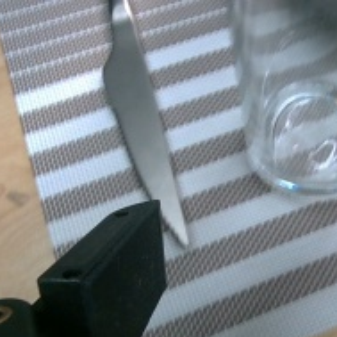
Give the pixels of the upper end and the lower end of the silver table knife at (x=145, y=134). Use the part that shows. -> (x=106, y=1) and (x=178, y=247)
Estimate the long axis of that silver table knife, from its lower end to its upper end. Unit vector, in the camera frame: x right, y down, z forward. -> [-0.24, -0.84, 0.49]
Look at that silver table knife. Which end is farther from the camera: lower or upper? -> Upper
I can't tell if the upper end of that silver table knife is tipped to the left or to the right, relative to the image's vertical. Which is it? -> Left
